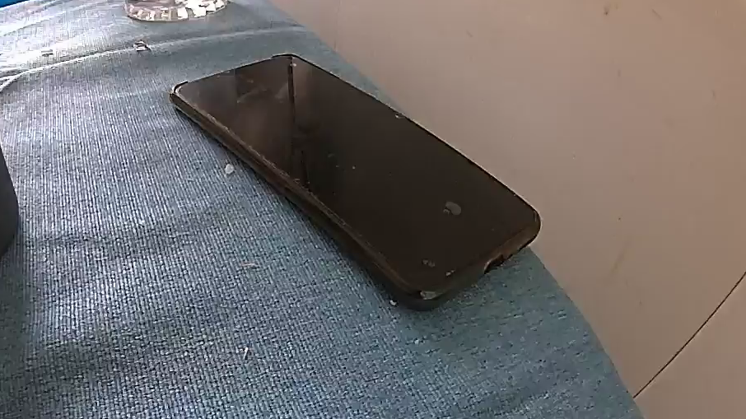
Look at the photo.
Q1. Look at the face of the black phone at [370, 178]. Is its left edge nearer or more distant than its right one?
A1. Nearer.

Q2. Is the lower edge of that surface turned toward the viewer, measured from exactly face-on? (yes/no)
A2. Yes.

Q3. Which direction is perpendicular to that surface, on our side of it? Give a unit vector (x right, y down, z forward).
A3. (0.15, -0.76, -0.63)

